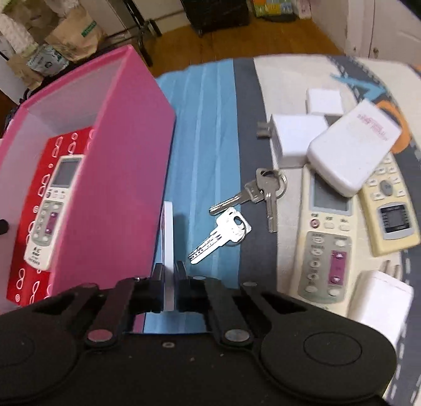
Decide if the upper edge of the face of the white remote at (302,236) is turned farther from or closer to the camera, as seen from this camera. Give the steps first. Normal (right, down, forward): (-0.26, -0.48, -0.84)
Result: Farther from the camera
